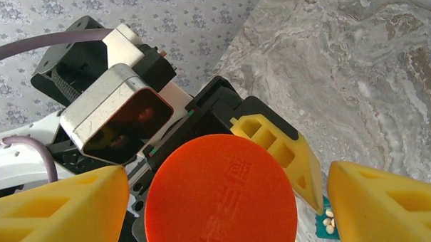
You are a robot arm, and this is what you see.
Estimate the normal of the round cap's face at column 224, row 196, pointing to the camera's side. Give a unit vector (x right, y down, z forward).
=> [-0.07, -0.23, -0.97]
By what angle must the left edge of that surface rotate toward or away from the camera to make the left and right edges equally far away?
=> Turn it toward the camera by 2 deg
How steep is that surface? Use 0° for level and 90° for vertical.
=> 46 deg
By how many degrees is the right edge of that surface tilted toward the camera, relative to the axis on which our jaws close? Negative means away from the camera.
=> 1
